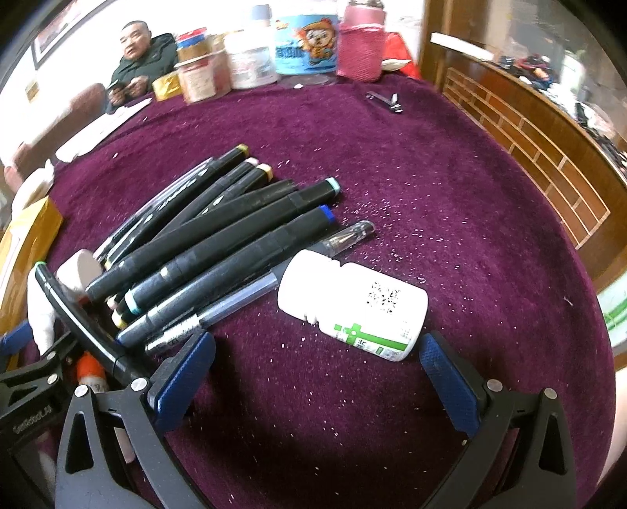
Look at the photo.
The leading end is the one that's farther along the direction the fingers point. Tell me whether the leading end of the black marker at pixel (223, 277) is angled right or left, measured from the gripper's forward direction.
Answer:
Right
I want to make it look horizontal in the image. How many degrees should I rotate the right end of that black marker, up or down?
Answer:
Turn it 32 degrees down
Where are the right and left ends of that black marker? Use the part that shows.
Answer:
(332, 214) and (120, 345)
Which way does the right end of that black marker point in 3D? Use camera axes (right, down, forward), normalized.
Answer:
[0.81, -0.49, 0.33]
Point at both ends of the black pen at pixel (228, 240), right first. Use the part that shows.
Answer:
(337, 182) and (126, 307)
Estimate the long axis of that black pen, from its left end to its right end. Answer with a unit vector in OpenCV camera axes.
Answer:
[0.77, -0.50, 0.40]
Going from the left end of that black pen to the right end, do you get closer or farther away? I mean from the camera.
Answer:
Farther away
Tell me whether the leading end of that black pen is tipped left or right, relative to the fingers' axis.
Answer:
Right
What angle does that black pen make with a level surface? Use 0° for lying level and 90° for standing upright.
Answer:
4 degrees
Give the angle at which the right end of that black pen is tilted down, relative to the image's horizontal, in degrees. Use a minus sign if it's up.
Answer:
-30
